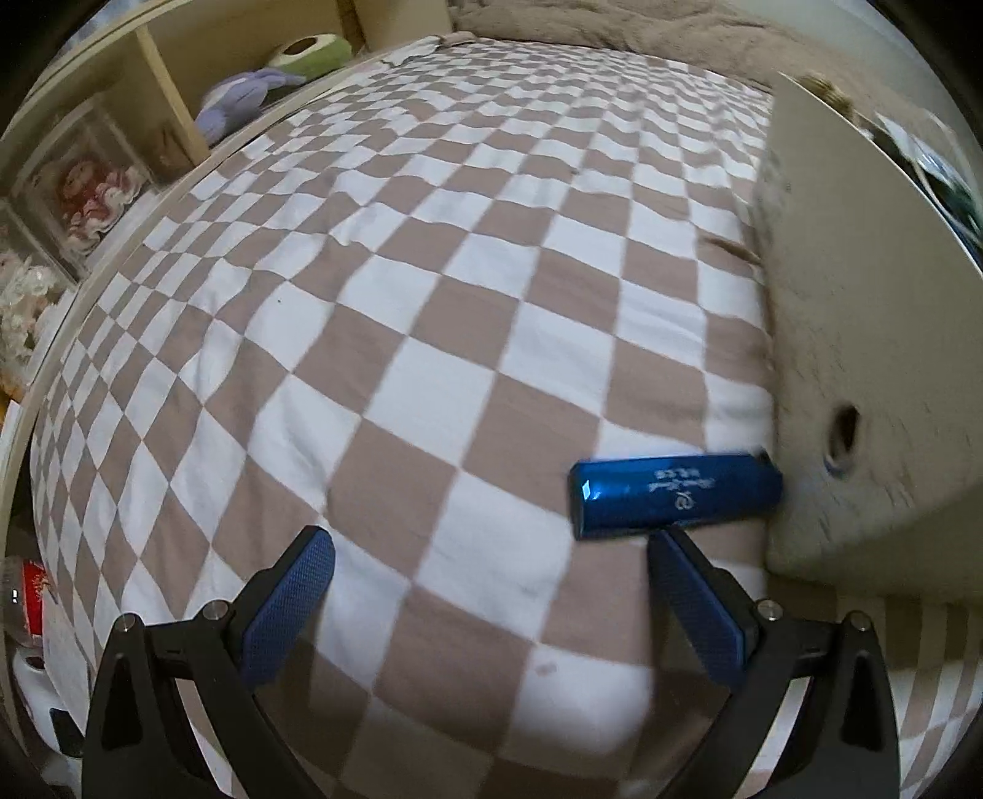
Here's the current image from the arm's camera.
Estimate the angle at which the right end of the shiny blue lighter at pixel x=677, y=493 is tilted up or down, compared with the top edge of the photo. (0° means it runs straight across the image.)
8° up.
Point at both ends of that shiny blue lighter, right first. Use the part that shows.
x=781, y=476 and x=570, y=504
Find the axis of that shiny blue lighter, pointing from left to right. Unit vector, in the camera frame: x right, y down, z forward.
[1.00, -0.04, 0.04]
